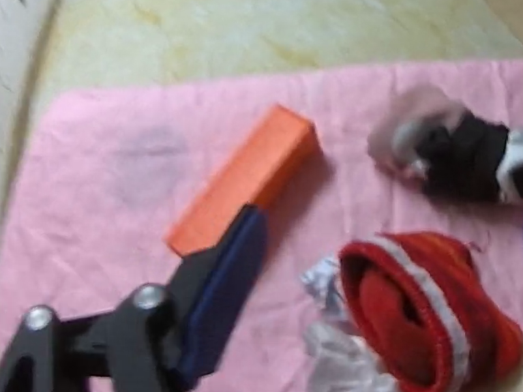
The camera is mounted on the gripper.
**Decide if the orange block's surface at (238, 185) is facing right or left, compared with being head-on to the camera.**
Left.

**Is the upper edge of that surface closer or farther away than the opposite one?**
Farther away.

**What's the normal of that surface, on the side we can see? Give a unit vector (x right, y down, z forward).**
x=-0.22, y=-0.43, z=-0.87

